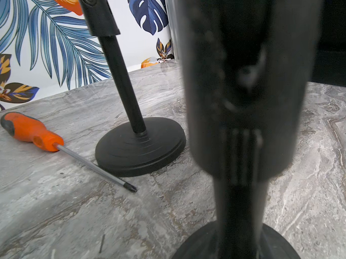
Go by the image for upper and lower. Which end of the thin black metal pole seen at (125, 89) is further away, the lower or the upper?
the lower end
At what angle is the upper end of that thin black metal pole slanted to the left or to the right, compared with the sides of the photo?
to the left by 20°
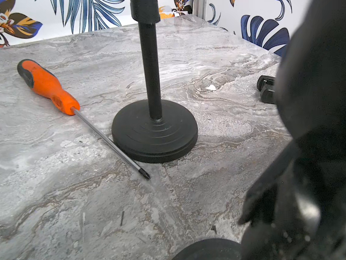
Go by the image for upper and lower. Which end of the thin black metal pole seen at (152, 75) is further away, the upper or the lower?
the lower end
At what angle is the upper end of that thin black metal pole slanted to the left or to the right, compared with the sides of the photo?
to the left by 6°
